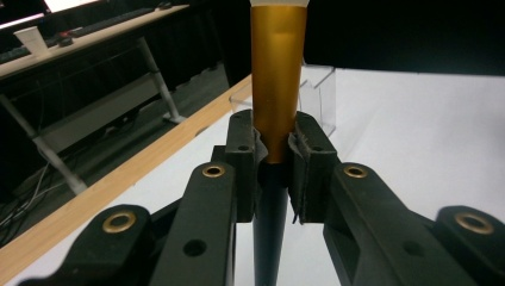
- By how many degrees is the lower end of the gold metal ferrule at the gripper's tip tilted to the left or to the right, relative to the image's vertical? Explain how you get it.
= Ends: lower [273, 162]; upper [280, 5]
Result: to the left by 3°
